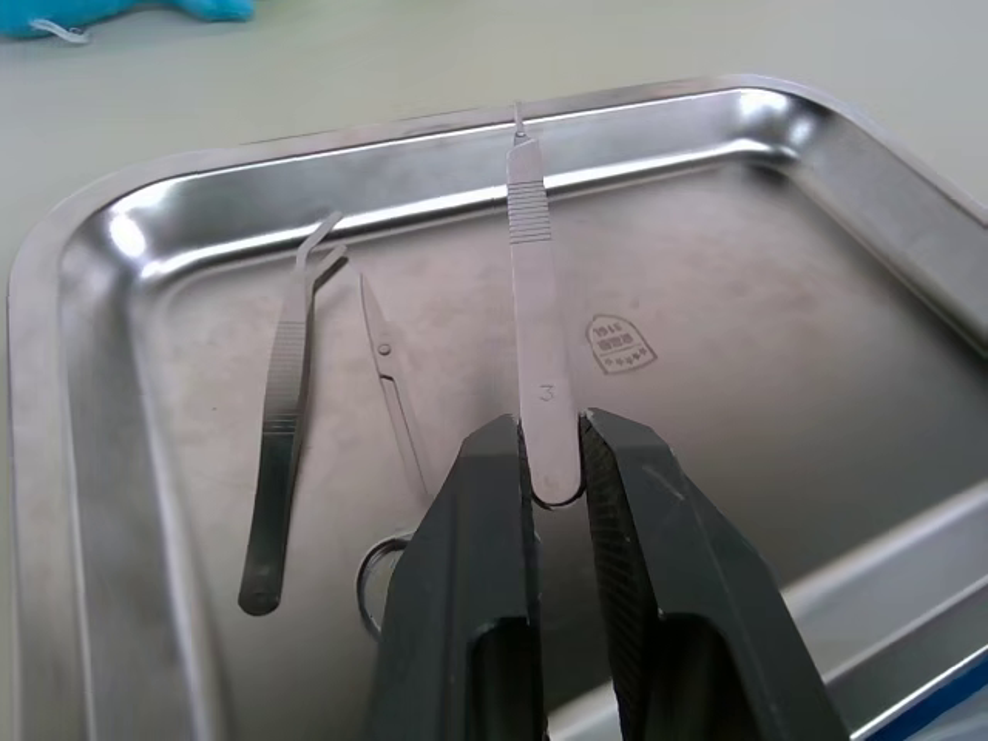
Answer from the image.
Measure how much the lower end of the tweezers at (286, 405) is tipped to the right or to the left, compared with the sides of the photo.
To the left by 9 degrees.

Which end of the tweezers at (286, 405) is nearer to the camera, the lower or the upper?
The lower end.

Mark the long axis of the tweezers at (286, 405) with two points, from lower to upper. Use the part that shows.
(254, 615) and (318, 208)

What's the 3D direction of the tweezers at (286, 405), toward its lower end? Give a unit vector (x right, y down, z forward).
x=0.09, y=0.77, z=-0.63

